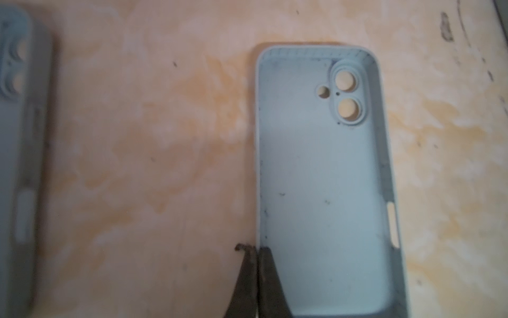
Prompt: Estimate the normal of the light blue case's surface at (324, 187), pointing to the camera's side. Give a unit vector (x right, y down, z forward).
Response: x=0.07, y=-0.11, z=-0.99

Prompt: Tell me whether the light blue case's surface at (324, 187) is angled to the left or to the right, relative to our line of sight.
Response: Right.

